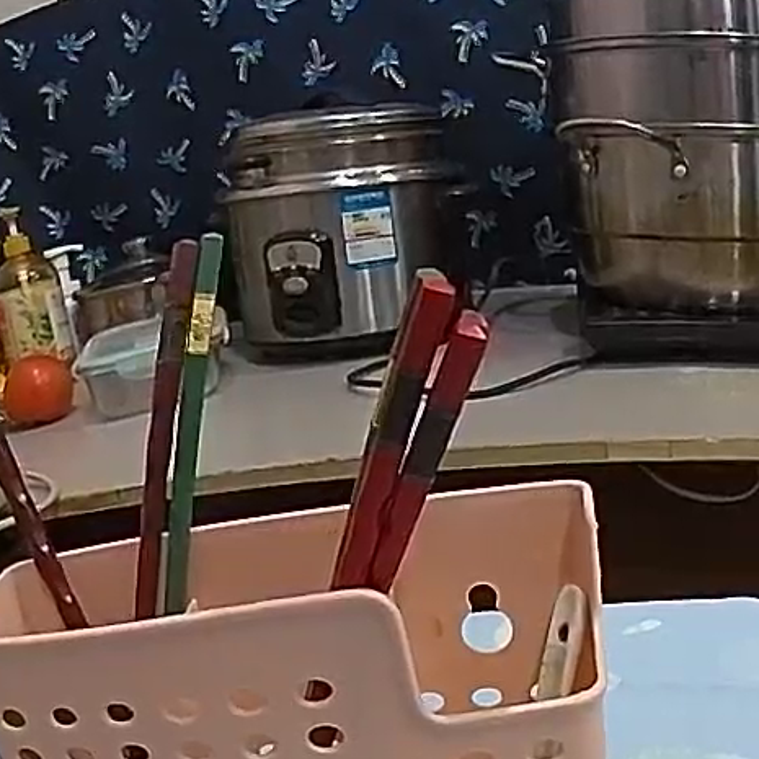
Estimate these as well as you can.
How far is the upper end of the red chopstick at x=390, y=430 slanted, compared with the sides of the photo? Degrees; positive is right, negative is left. 17
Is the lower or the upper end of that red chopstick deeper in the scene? lower
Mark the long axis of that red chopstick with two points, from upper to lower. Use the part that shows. x=440, y=273 and x=343, y=590
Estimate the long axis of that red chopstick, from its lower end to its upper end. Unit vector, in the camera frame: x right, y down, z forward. x=0.25, y=-0.90, z=-0.37
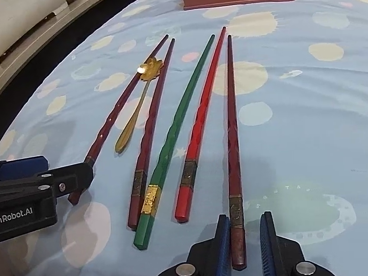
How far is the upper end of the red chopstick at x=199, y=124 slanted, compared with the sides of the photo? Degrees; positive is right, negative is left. 13
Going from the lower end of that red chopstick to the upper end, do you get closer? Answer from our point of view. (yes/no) no
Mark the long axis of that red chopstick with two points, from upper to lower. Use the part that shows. x=224, y=27 and x=180, y=222
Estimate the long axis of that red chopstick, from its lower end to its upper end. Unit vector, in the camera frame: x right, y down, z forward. x=0.19, y=-0.76, z=0.63
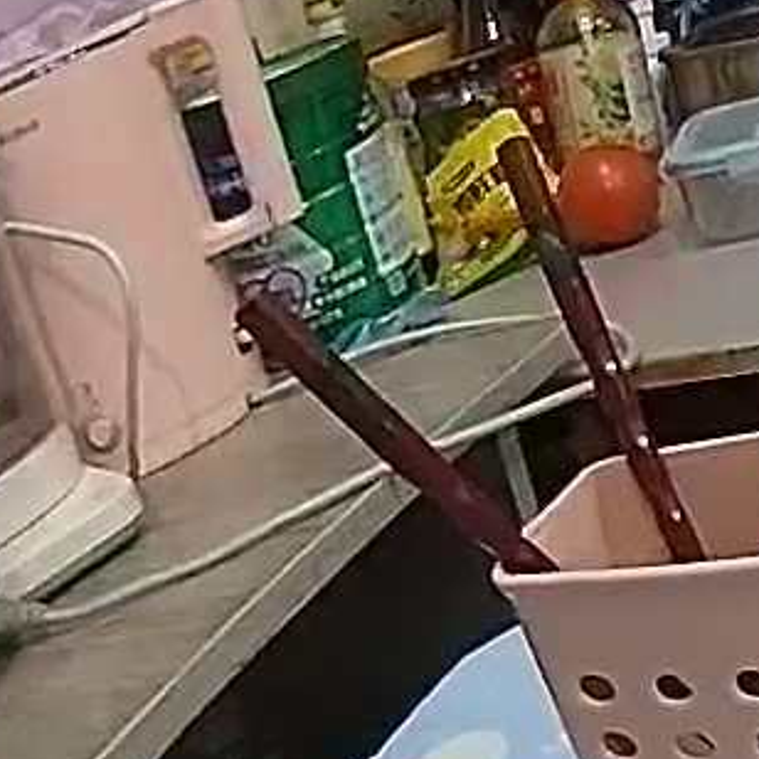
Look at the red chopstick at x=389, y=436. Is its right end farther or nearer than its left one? farther
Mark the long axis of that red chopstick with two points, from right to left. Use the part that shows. x=546, y=578 and x=237, y=292
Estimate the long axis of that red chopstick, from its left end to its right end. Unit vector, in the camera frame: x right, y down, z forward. x=0.73, y=0.66, z=0.17
